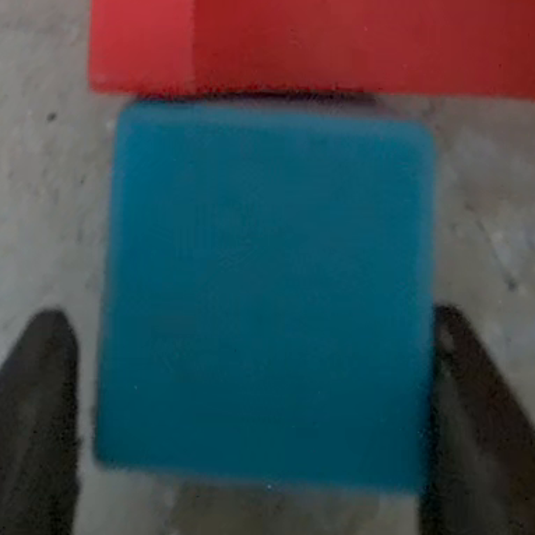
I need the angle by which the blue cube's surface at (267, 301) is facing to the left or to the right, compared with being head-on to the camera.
1 degree right
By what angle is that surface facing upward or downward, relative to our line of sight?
13 degrees down
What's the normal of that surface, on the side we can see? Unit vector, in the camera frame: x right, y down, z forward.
[0.02, 0.21, -0.98]
